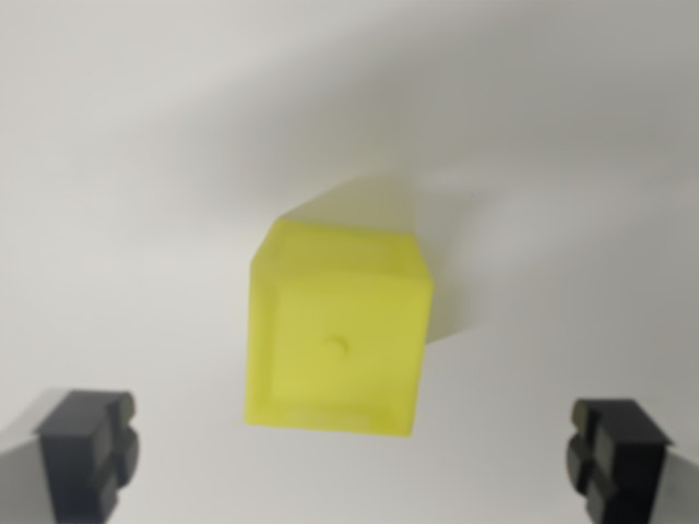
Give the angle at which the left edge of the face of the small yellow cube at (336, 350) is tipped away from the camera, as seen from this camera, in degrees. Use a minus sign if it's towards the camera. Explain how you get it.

Normal (right, down, forward): (-0.01, 0.25, -0.97)
Result: 2

